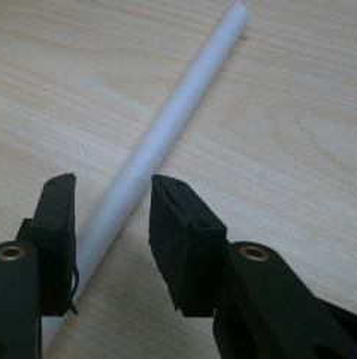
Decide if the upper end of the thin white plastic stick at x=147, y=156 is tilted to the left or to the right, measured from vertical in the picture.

right

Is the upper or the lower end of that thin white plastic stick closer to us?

lower

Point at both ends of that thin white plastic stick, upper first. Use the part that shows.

x=245, y=4 and x=63, y=287

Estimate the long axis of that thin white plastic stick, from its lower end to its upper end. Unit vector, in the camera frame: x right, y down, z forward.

[0.42, -0.75, 0.51]

